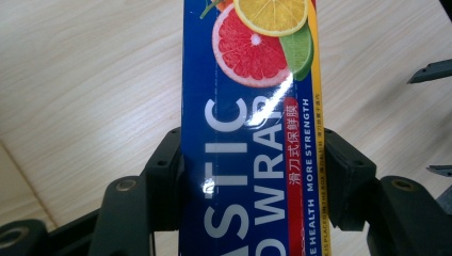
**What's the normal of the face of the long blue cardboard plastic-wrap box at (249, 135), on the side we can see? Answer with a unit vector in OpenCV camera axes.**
[0.04, -0.14, -0.99]

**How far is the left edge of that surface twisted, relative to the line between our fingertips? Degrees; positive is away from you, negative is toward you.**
-2

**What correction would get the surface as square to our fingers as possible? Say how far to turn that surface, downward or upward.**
turn it downward by 26°

